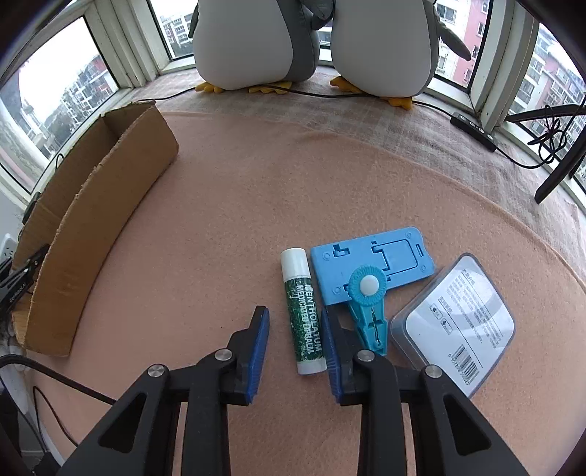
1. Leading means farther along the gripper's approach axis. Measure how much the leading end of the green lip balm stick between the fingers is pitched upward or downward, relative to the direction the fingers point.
up by 52°
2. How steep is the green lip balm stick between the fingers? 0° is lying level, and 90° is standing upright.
0°
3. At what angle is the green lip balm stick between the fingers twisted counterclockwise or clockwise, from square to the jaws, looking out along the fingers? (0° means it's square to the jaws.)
CCW by 10°
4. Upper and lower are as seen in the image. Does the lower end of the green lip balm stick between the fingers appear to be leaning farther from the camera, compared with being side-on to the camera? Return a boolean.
false
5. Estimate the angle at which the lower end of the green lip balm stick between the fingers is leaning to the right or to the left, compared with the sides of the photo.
right by 9°
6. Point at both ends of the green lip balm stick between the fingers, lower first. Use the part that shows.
(312, 374) and (292, 247)
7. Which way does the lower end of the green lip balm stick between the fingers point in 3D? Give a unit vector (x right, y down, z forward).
(0.14, 0.88, -0.45)
